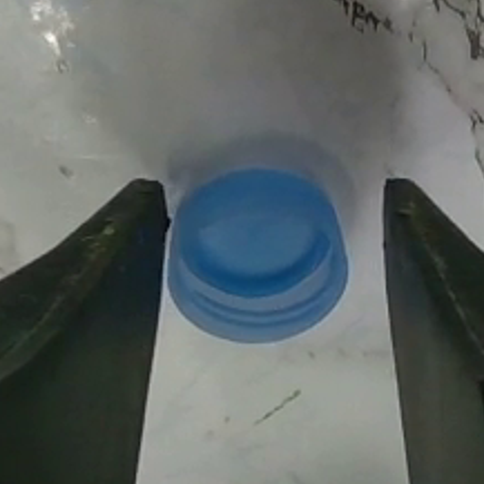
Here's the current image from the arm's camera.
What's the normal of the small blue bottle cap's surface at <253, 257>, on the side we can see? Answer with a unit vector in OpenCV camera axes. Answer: x=0.03, y=0.60, z=-0.80
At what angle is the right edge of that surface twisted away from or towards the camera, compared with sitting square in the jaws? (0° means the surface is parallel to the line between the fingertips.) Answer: 5 deg away
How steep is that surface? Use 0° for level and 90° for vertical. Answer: 3 deg
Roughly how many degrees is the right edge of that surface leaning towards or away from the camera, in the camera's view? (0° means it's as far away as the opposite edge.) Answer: 3 deg away
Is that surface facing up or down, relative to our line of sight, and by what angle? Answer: 38 deg down
